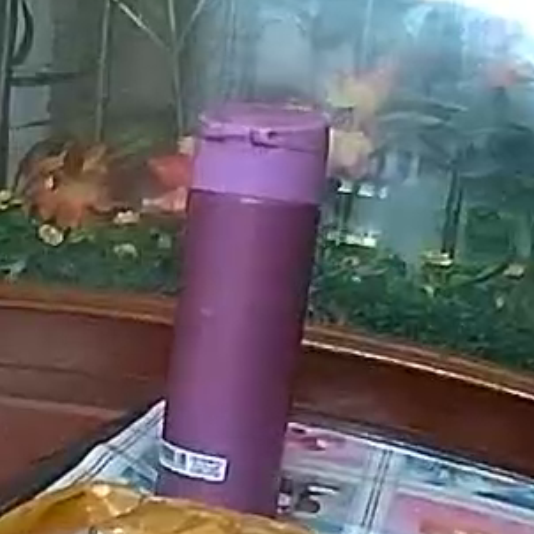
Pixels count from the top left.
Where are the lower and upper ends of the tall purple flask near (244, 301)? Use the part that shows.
(211, 506) and (274, 99)
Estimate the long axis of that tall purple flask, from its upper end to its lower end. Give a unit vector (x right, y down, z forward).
x=-0.17, y=0.98, z=0.08
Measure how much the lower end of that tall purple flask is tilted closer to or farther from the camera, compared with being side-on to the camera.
7° farther.
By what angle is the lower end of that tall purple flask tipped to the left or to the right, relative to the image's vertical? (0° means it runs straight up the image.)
9° left.
